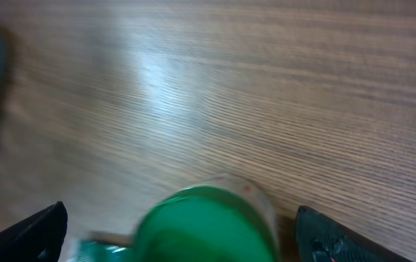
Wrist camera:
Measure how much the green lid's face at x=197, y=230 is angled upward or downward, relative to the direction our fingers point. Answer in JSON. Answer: {"direction": "up", "degrees": 29}
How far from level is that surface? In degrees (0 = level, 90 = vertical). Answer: 1 deg.
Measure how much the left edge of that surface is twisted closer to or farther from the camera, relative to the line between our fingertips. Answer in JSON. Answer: {"direction": "farther", "degrees": 21}
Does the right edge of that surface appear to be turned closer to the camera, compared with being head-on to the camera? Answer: Yep.
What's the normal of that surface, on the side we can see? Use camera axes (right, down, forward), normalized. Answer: [-0.25, -0.08, -0.96]
